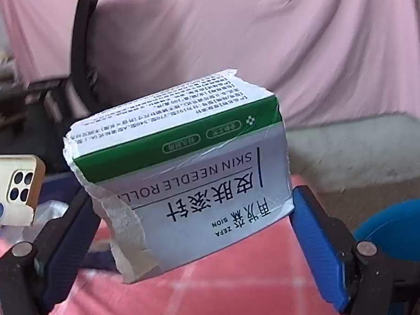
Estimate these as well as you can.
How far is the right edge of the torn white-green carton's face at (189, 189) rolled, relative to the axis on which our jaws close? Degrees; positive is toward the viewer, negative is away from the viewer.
-14
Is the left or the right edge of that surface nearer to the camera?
Left
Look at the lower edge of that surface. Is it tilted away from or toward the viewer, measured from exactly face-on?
Away
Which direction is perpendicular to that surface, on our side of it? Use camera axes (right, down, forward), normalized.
(0.31, 0.25, -0.92)
